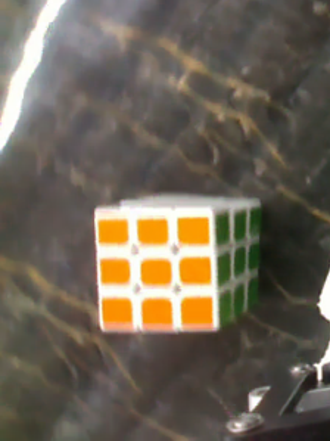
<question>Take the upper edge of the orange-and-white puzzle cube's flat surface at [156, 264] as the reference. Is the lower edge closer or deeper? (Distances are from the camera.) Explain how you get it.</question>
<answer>Normal (right, down, forward): (-0.36, 0.14, -0.92)
Result: deeper</answer>
